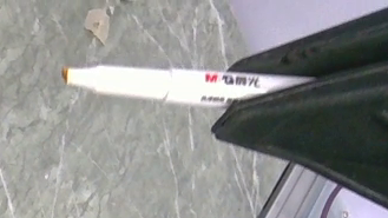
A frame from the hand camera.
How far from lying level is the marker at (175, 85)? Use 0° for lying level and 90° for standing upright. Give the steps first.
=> Ends: right (309, 91); left (60, 79)
Axis, left to right (right, down, forward): [0.95, 0.12, 0.28]
Up: [0.82, -0.26, -0.51]
Result: 37°
